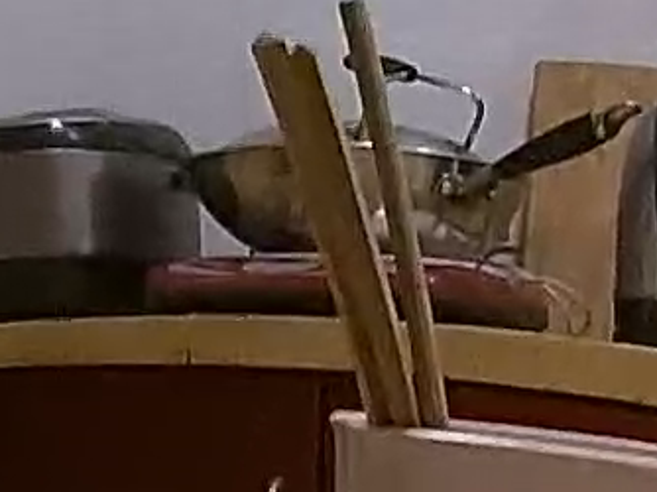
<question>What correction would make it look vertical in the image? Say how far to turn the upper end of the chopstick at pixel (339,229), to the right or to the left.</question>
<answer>Turn it 17° to the right.</answer>
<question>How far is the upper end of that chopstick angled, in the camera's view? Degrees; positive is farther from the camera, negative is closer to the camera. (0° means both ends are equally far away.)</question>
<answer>-14</answer>
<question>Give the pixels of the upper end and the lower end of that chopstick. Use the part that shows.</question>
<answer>(274,33) and (394,430)</answer>
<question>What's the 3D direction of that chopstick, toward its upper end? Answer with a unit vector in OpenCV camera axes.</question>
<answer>(-0.24, -0.94, -0.24)</answer>
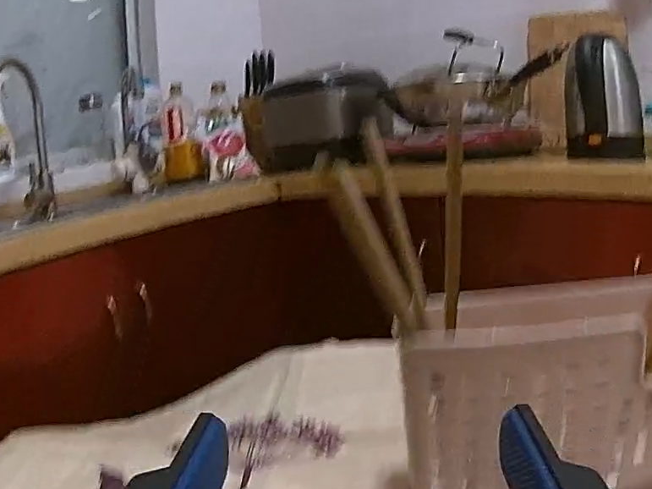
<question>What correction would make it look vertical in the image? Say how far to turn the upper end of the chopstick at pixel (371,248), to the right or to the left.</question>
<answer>Turn it 27° to the right.</answer>
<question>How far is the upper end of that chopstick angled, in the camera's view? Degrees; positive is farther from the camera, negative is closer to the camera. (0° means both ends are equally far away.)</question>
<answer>-28</answer>
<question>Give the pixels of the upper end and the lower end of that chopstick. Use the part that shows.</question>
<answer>(329,164) and (412,332)</answer>
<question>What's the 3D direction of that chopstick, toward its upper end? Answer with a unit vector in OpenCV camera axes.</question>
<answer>(-0.44, -0.80, -0.41)</answer>
